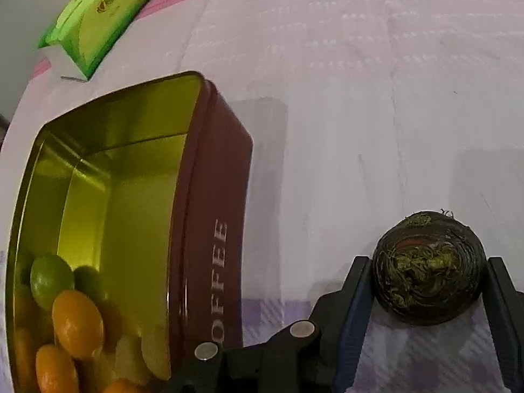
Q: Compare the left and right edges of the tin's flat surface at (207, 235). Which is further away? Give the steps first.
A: Normal (right, down, forward): (0.90, -0.08, -0.42)
Result: Right
